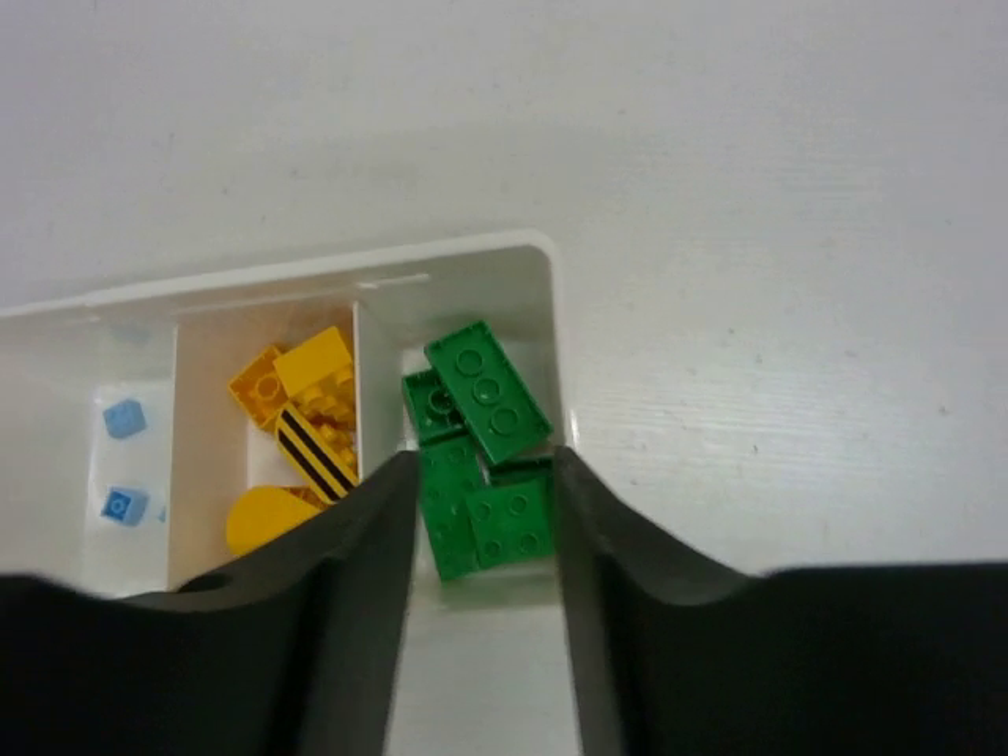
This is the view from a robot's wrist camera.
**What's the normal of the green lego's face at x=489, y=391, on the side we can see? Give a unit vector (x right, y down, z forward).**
x=0.27, y=-0.30, z=-0.92

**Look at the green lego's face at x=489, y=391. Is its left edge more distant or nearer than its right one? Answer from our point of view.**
Nearer

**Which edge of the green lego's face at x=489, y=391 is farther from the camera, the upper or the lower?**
Upper

